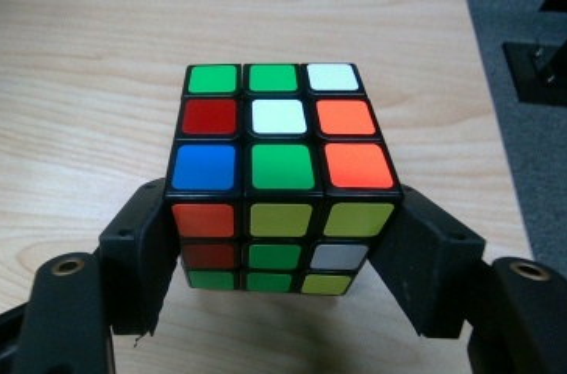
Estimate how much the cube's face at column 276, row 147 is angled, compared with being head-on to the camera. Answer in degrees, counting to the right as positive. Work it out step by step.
Normal (right, down, forward): (0.09, -0.55, -0.83)
Result: 5
